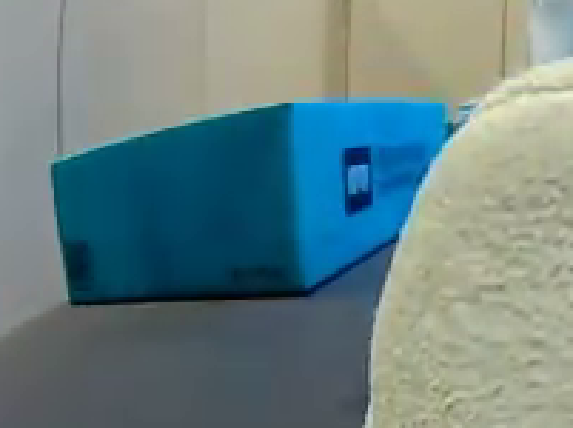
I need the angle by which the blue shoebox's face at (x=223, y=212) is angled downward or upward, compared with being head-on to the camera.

down by 15 degrees

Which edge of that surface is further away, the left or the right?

left

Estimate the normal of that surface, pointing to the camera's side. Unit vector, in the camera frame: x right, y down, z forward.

x=-0.50, y=0.21, z=-0.84

